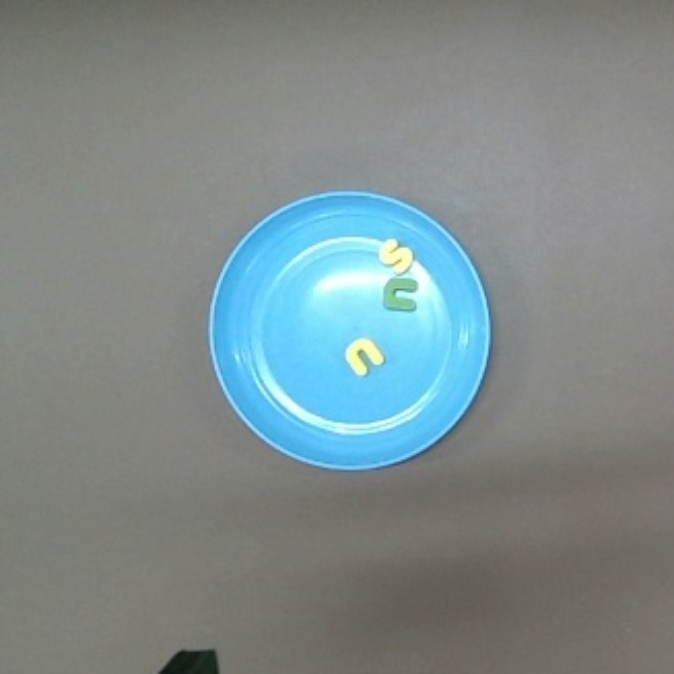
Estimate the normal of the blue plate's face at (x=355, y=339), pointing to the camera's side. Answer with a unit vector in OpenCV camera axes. (-0.17, 0.02, -0.99)
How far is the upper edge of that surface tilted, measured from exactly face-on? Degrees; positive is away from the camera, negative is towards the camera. -1
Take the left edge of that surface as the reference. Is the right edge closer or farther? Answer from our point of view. closer
